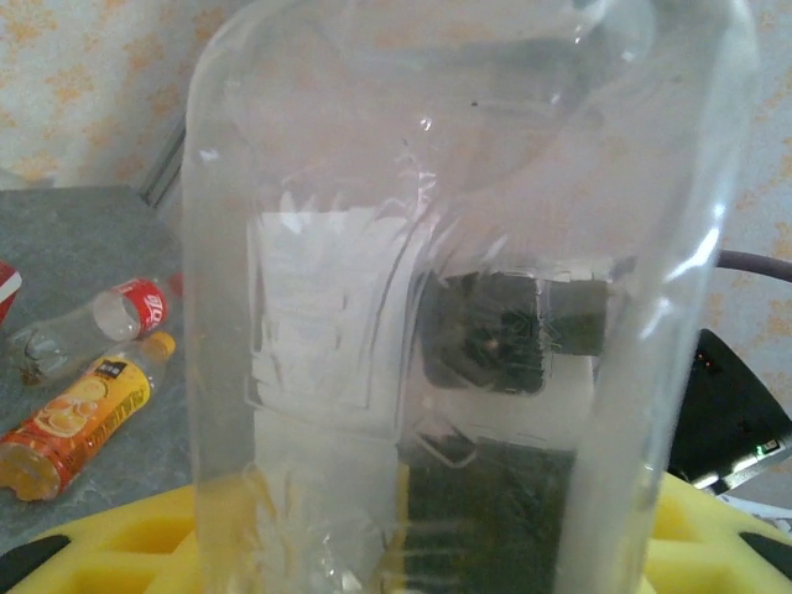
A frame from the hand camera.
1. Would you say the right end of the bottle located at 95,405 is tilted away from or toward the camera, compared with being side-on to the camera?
away
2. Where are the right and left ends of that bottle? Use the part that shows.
167,334 and 7,491
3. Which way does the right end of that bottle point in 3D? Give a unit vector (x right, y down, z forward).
x=0.07, y=-0.41, z=0.91
